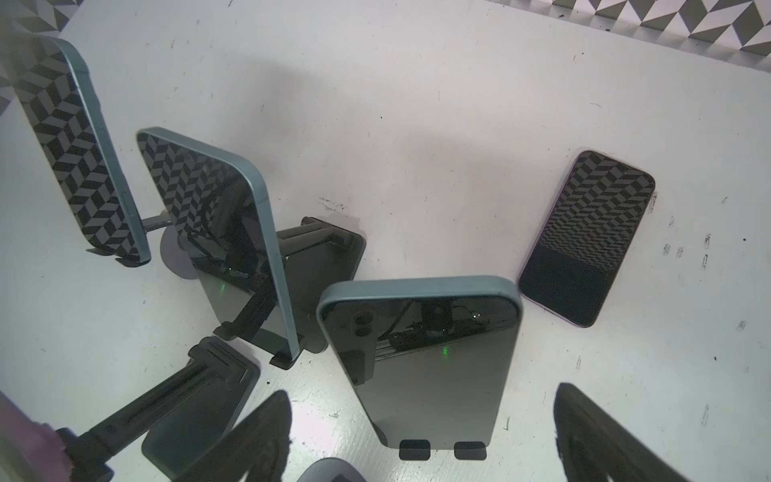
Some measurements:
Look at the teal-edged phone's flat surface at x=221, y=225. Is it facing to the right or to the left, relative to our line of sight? Left
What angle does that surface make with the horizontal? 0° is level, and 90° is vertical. 48°
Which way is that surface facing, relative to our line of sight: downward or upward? Down
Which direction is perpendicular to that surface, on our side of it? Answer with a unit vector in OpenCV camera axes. (-0.41, 0.50, -0.76)
